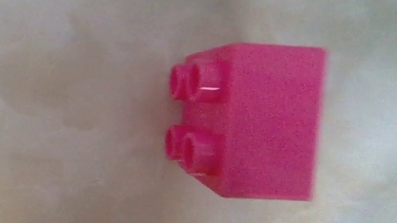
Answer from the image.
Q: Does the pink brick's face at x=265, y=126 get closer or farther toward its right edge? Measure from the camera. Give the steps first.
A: Normal (right, down, forward): x=0.30, y=0.07, z=-0.95
Result: farther
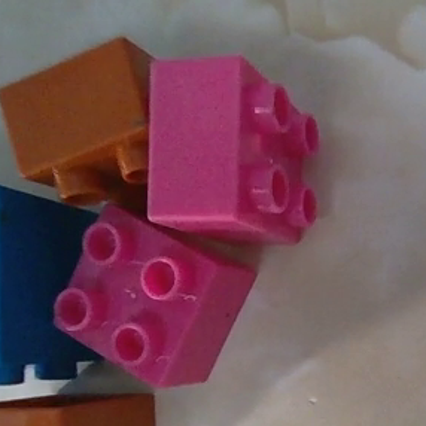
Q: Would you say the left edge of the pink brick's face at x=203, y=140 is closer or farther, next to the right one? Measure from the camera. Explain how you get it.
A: Normal (right, down, forward): x=-0.48, y=-0.18, z=-0.86
Result: farther
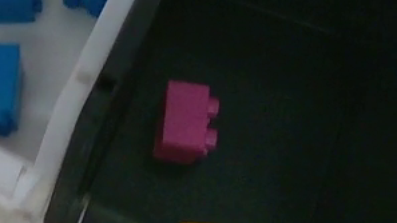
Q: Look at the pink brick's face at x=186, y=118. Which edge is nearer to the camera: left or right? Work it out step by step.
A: Normal (right, down, forward): x=0.19, y=-0.33, z=-0.92
Result: left
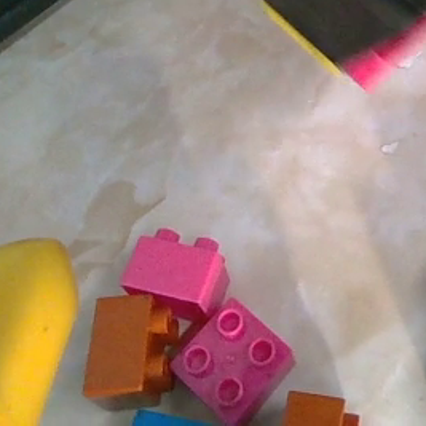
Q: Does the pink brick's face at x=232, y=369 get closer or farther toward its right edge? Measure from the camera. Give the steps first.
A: Normal (right, down, forward): x=-0.18, y=-0.42, z=-0.89
Result: closer
